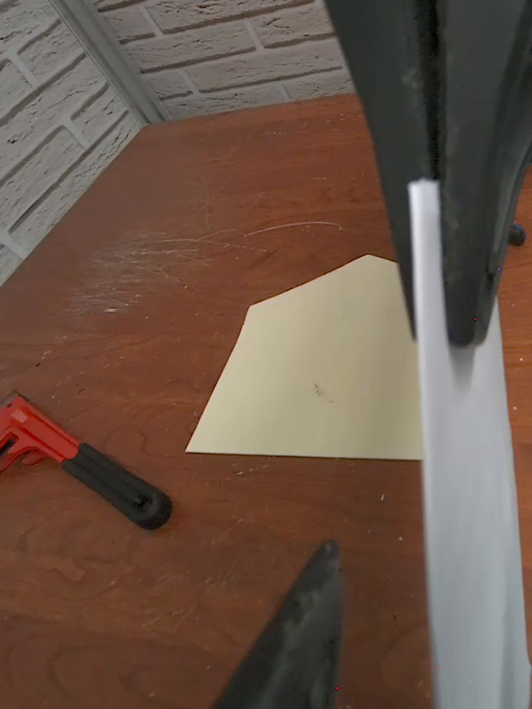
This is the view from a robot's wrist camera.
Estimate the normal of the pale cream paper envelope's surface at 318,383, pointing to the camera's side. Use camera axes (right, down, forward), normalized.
(-0.48, -0.56, -0.67)

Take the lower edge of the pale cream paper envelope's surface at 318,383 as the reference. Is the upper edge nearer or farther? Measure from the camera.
farther

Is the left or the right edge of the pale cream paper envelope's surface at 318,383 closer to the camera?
the right edge

